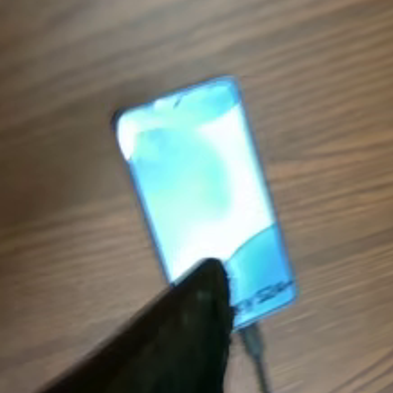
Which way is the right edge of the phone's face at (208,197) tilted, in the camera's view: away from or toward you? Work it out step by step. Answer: Normal (right, down, forward): [0.14, 0.25, -0.96]
Result: Away from me
